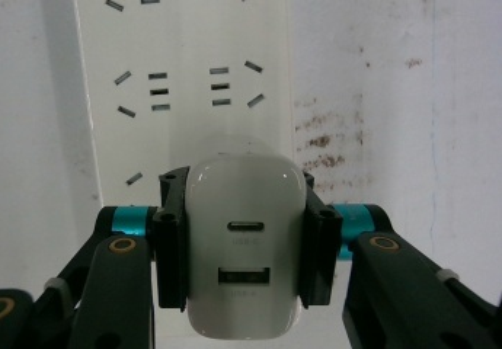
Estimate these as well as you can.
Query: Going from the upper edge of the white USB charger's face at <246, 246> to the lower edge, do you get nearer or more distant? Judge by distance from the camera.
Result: More distant
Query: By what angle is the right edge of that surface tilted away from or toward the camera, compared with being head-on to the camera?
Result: 8° away
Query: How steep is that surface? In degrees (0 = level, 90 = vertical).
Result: 3°
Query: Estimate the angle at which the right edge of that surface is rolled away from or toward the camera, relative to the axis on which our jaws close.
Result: 1° toward
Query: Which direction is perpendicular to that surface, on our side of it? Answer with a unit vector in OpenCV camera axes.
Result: [0.14, 0.20, -0.97]
